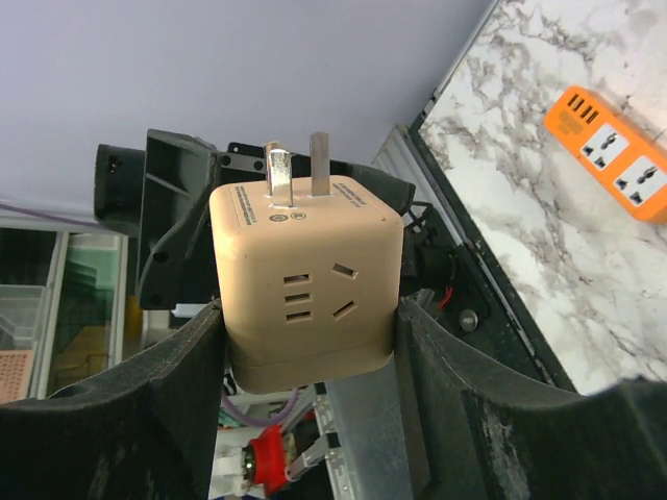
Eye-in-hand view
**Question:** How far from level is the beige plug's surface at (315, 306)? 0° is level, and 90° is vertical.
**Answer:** 83 degrees

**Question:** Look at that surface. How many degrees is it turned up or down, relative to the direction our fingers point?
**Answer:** up by 24 degrees

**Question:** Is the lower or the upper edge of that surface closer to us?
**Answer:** the upper edge

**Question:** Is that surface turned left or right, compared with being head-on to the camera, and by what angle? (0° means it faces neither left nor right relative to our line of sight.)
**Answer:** right by 17 degrees

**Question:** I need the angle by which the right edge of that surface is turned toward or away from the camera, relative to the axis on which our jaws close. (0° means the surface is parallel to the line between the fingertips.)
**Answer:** away from the camera by 17 degrees

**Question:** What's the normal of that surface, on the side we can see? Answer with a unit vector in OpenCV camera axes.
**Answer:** (0.28, 0.41, -0.87)

